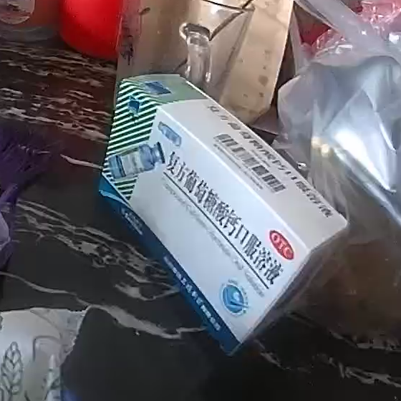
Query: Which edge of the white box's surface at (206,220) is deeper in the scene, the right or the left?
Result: left
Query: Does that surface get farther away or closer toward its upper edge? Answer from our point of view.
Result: closer
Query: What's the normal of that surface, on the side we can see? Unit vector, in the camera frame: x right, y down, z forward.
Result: x=-0.67, y=0.21, z=-0.71
